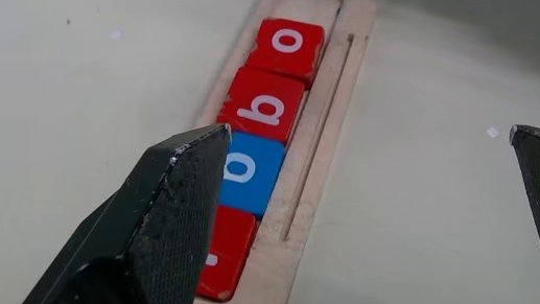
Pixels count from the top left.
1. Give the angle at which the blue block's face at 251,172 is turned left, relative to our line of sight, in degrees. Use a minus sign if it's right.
7
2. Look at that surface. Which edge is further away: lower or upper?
Upper.
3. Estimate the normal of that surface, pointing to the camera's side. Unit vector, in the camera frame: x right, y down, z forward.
x=-0.07, y=-0.40, z=-0.91
